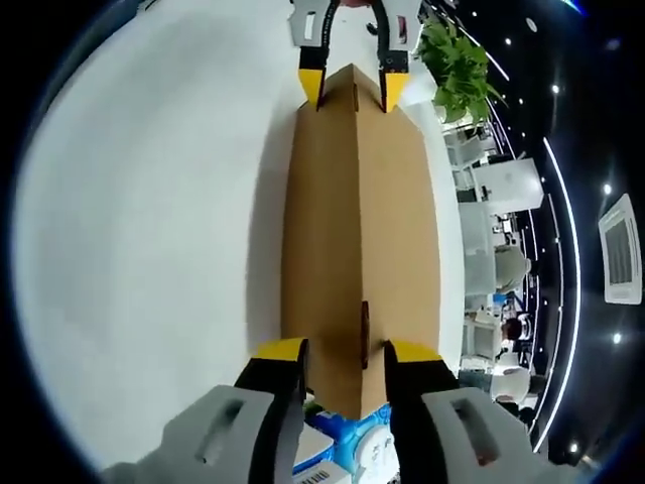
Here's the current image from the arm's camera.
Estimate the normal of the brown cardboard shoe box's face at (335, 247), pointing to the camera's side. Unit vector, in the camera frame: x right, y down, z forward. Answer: [-0.77, -0.17, -0.62]
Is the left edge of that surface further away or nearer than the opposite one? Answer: Further away
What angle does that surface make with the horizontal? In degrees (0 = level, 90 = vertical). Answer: 87°
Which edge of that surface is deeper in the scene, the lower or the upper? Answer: Upper
